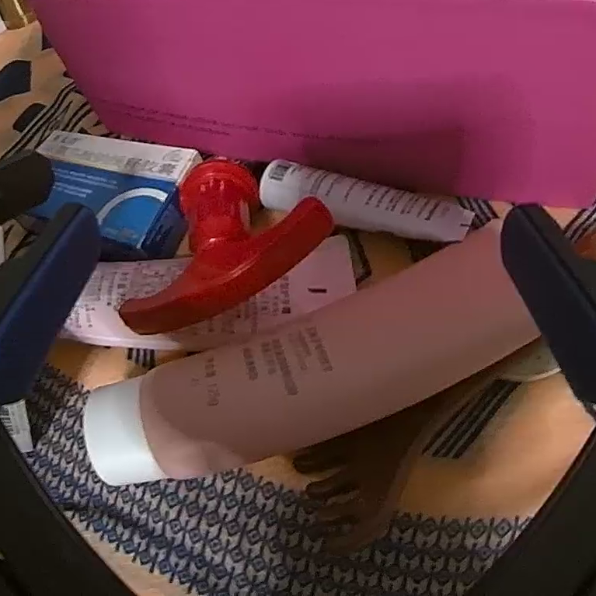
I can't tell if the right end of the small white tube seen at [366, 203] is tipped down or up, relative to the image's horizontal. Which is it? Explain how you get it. Ends: right [470, 230]; left [263, 172]
Result: Down
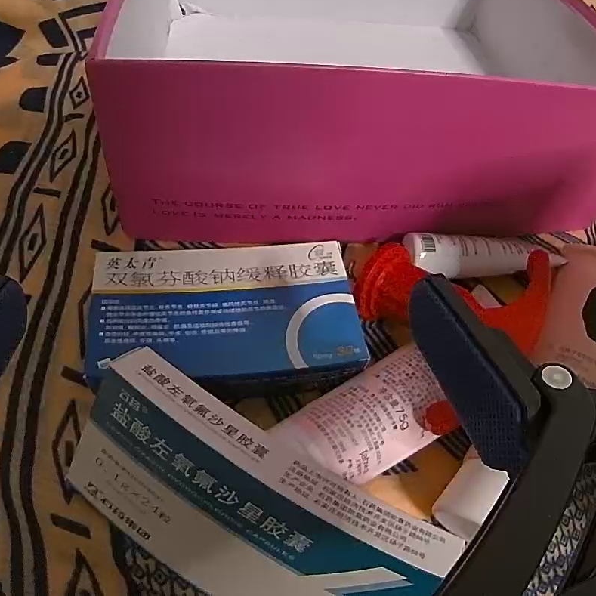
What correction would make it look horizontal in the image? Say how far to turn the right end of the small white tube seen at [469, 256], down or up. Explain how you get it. Ends: right [536, 257]; left [401, 253]
Result: Turn it 2 deg up
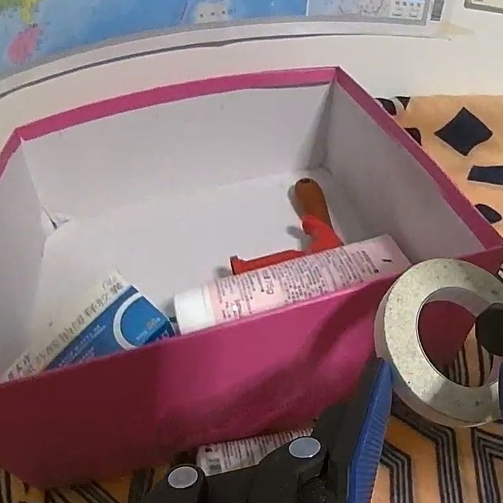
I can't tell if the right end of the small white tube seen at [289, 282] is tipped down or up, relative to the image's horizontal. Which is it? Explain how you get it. Ends: right [405, 249]; left [174, 317]
Result: Up
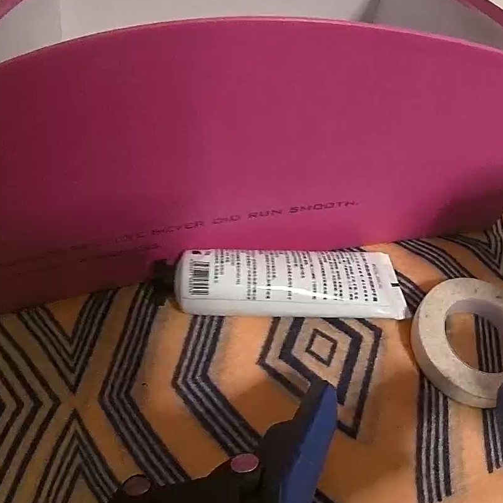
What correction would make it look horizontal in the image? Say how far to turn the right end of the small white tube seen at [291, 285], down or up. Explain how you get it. Ends: right [410, 287]; left [174, 282]
Result: Turn it 1 deg up
